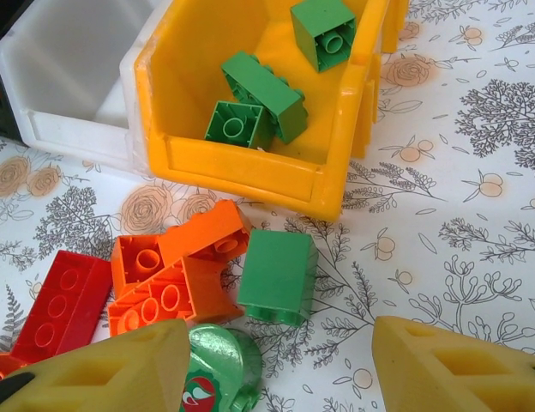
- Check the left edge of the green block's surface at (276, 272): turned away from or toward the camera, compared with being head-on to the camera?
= Away
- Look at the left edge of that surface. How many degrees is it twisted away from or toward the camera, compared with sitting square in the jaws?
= 13° away
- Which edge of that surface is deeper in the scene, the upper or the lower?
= Upper
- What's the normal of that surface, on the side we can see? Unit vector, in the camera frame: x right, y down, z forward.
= (-0.25, -0.41, -0.88)
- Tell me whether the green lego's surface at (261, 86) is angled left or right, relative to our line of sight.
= Left
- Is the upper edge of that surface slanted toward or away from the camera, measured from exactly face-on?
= Away
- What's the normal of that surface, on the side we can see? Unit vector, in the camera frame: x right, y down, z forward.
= (-0.23, -0.39, -0.89)
